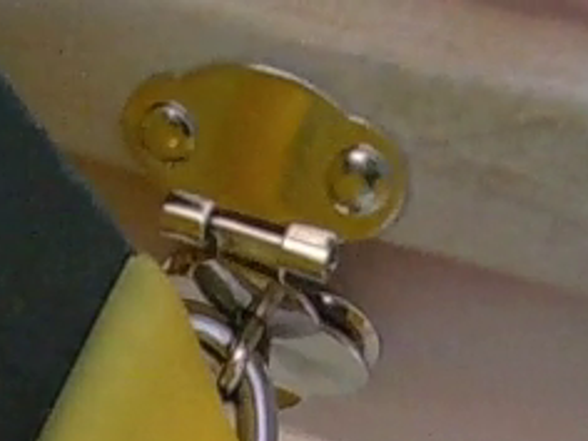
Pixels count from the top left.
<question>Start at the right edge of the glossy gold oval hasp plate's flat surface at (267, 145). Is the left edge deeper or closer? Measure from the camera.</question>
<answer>Deeper</answer>
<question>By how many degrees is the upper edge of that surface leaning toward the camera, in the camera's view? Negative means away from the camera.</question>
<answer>27</answer>
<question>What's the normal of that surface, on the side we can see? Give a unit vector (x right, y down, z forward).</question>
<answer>[-0.30, 0.48, -0.82]</answer>
